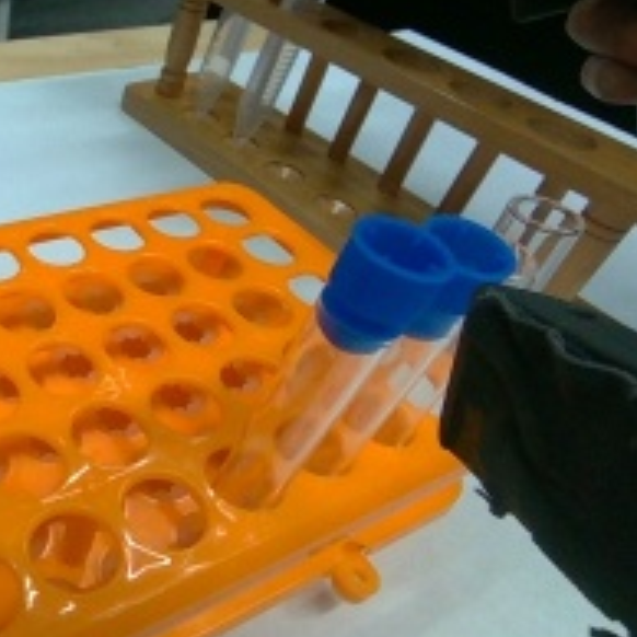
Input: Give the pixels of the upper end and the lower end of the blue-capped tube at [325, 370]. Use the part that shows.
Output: [418, 227] and [235, 506]
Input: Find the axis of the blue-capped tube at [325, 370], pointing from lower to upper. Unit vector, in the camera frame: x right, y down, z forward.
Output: x=0.36, y=-0.65, z=-0.67
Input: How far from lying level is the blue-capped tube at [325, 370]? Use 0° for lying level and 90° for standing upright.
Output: 83°
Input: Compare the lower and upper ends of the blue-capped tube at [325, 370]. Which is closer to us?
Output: upper
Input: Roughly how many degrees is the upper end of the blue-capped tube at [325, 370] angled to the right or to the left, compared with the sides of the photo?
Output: 33° right
